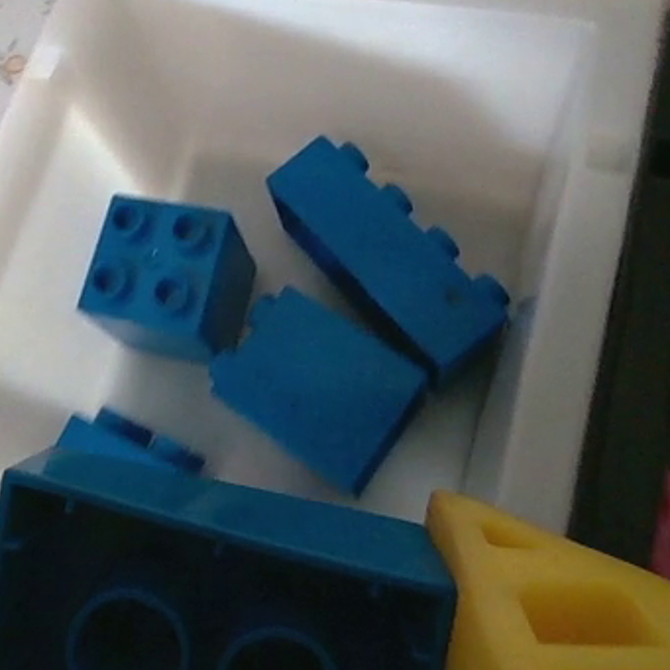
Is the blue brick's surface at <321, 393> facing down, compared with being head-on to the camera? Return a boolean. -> false
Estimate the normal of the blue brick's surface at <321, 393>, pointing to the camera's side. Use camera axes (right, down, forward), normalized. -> x=-0.04, y=-0.25, z=-0.97
